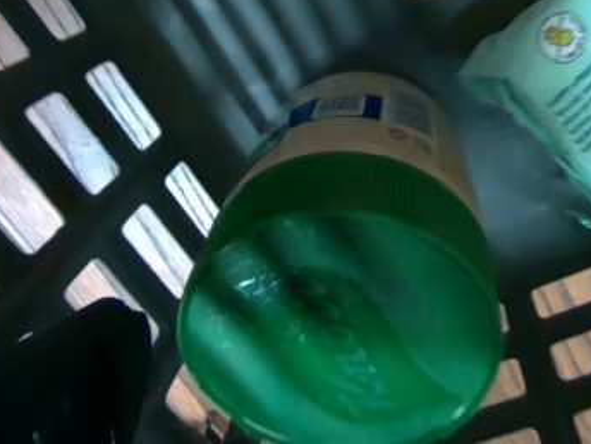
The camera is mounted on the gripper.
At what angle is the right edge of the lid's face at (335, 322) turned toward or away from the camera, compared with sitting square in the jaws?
0°
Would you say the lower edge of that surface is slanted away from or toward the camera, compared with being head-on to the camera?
away from the camera
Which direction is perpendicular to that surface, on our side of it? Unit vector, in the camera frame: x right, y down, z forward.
x=-0.16, y=0.42, z=-0.89
